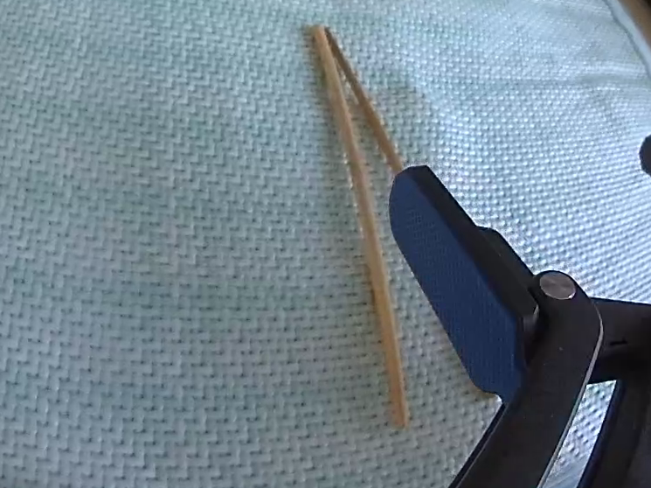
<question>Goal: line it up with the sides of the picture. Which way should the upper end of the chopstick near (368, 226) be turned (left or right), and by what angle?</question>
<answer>Turn it right by 12 degrees</answer>
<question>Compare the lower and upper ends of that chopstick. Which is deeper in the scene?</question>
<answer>Upper</answer>
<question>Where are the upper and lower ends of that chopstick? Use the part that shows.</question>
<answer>(317, 25) and (402, 427)</answer>
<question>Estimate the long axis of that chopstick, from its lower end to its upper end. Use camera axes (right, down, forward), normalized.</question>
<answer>(-0.17, -0.92, 0.35)</answer>
